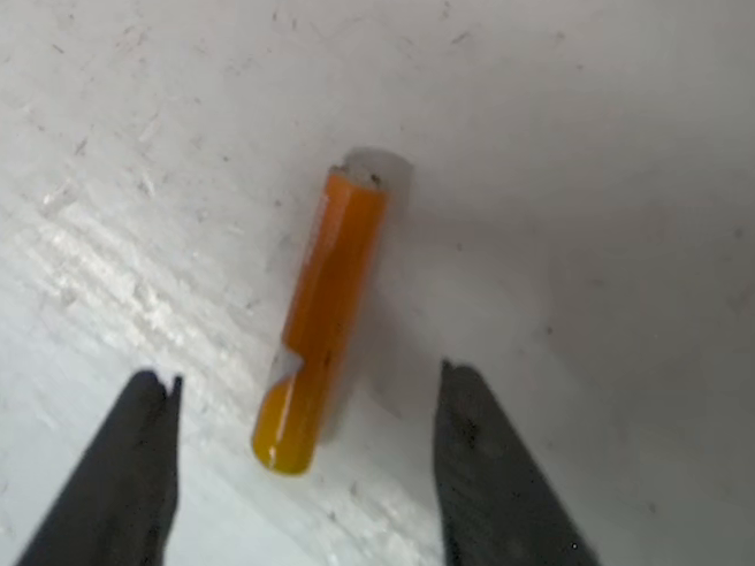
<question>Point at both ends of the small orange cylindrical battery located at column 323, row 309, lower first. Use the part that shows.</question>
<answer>column 275, row 471 and column 365, row 167</answer>
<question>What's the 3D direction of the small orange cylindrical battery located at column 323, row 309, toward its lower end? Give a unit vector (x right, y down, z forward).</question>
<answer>x=-0.32, y=0.91, z=0.26</answer>
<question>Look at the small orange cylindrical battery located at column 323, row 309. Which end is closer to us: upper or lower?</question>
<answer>The upper end</answer>
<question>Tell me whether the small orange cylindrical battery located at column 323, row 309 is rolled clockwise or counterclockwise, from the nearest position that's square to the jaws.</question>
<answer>Clockwise</answer>
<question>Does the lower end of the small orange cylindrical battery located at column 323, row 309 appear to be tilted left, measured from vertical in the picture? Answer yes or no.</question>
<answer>Yes</answer>
